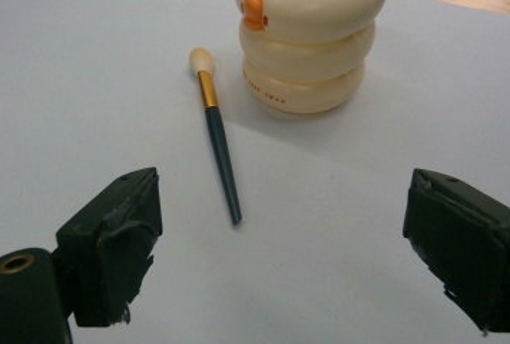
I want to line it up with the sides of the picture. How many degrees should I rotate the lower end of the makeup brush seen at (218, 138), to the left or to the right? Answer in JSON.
{"turn": "left", "degrees": 12}

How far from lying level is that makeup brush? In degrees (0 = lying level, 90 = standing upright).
4 degrees

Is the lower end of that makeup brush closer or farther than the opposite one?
Closer

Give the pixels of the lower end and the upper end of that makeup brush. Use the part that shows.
(237, 224) and (198, 47)

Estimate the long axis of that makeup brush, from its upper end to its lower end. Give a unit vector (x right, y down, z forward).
x=0.23, y=0.84, z=-0.49

